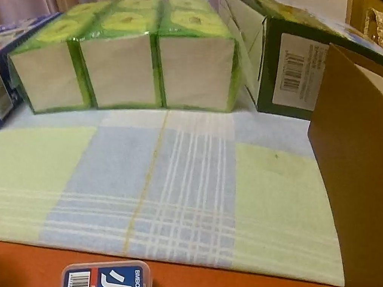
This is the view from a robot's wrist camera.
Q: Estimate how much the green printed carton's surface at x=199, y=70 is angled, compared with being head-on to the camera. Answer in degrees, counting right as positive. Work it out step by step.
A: Normal (right, down, forward): x=0.01, y=0.61, z=-0.79
Result: 4
